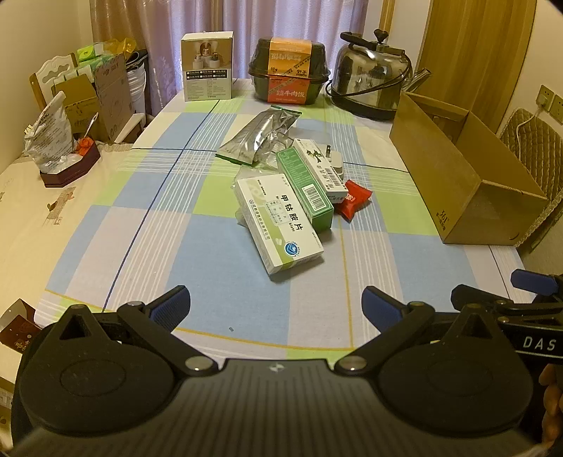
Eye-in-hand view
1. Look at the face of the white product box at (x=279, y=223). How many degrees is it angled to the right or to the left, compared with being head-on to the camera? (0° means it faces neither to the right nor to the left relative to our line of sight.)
To the right by 23°
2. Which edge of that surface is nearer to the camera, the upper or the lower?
The lower edge
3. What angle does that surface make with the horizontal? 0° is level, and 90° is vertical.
19°
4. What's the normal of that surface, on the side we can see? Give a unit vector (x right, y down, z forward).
x=0.34, y=-0.46, z=-0.82
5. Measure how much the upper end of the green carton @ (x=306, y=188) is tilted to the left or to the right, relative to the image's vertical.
To the left by 30°
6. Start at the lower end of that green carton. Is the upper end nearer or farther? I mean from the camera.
Farther
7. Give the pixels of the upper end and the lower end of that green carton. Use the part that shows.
(x=283, y=149) and (x=329, y=228)
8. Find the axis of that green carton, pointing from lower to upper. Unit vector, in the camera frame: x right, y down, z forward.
x=-0.40, y=-0.83, z=0.38
